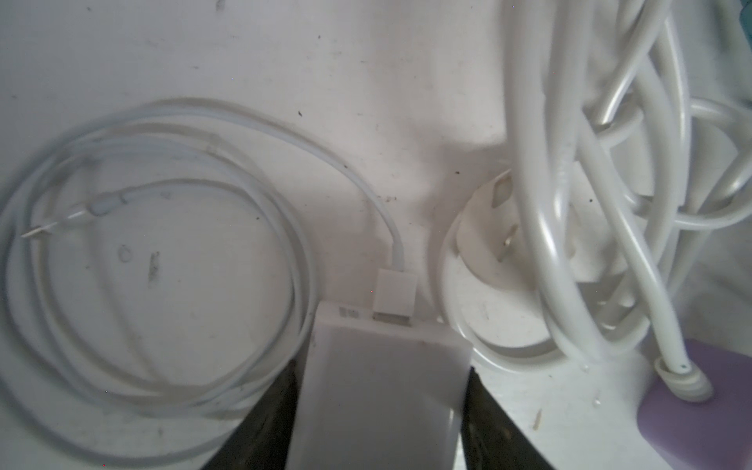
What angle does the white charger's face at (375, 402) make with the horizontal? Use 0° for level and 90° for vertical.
3 deg

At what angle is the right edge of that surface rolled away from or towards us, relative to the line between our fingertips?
5 deg away

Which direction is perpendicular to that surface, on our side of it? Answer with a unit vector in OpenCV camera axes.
(0.11, 0.01, -0.99)

